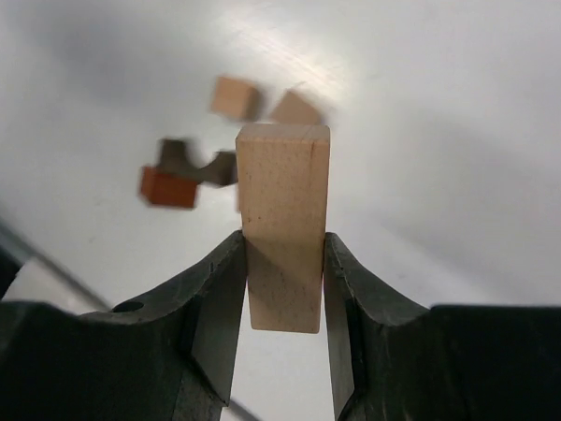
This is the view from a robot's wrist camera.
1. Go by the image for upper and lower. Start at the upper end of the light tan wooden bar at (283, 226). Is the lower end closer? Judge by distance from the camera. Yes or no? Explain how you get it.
Ends: lower (288, 335); upper (279, 121)
Axis, upper to lower (right, down, forward): x=0.04, y=0.87, z=0.48
Result: No.
